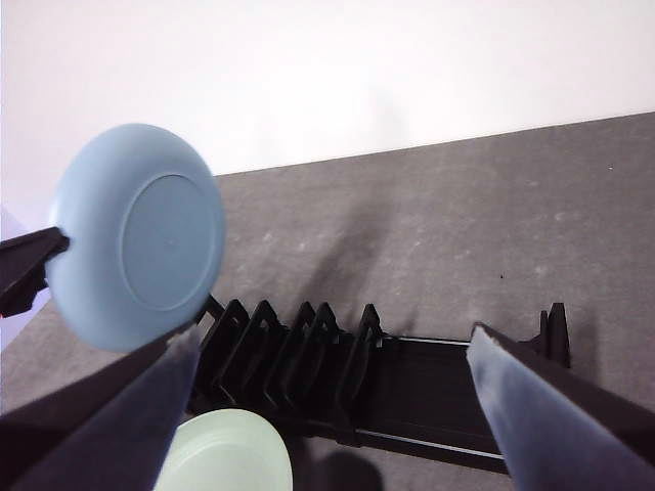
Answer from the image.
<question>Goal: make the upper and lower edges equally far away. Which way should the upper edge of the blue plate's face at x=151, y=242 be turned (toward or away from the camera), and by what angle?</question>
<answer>Turn it 5 deg away from the camera.</answer>
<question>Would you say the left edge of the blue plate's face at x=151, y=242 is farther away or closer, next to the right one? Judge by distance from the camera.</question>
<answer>Closer.</answer>
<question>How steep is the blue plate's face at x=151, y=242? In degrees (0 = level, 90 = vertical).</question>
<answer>85 deg.</answer>
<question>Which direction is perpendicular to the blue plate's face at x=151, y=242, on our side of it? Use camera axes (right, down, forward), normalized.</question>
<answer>[0.88, 0.06, -0.48]</answer>
